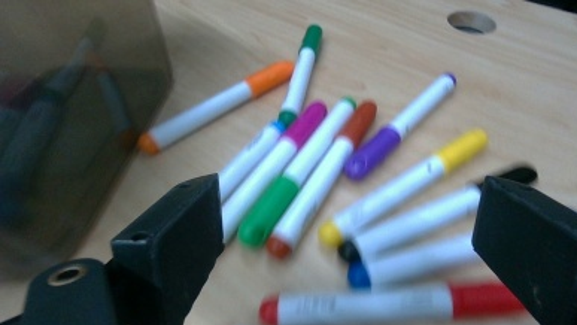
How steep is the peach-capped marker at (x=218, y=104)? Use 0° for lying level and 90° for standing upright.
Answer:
1 degree.
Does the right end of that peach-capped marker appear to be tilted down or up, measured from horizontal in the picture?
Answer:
Up.
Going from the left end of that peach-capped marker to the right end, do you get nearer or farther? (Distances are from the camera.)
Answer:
Farther.
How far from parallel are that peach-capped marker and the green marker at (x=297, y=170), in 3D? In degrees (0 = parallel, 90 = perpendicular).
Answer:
18 degrees.
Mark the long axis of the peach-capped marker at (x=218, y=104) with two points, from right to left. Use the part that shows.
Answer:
(x=292, y=64) and (x=140, y=148)
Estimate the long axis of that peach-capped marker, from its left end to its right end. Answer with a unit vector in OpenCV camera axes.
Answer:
(0.75, -0.54, 0.38)
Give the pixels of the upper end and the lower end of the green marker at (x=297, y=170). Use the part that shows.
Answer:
(x=351, y=98) and (x=244, y=243)
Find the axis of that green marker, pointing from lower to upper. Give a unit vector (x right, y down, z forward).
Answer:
(0.52, -0.67, 0.54)
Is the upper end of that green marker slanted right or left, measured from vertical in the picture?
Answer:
Right.
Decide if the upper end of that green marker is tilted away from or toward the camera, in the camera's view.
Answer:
Away.
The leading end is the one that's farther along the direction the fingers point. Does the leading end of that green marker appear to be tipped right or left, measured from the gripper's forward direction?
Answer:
Right.
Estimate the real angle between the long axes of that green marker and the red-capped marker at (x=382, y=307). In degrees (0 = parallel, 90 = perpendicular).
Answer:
58 degrees.
